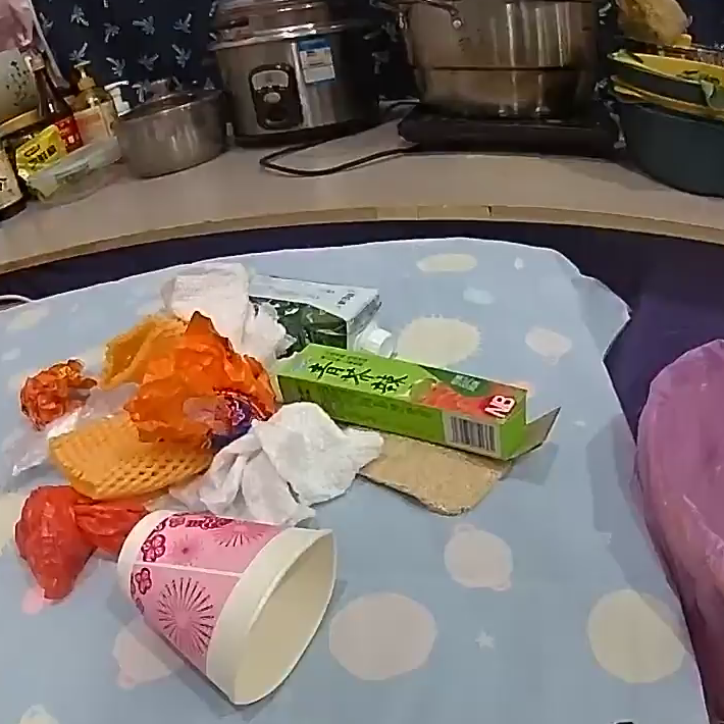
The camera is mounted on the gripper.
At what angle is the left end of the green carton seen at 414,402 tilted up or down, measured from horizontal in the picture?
15° up
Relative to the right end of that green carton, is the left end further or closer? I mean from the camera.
Further
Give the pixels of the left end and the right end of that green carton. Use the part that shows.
277,367 and 549,441
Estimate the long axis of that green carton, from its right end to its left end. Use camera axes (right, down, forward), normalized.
x=-0.85, y=-0.19, z=0.49
